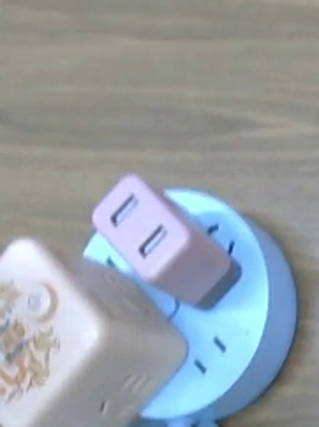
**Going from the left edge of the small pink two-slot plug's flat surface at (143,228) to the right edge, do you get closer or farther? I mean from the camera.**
closer

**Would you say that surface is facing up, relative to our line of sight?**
yes

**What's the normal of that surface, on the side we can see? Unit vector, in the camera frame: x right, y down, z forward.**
(-0.48, -0.39, -0.79)

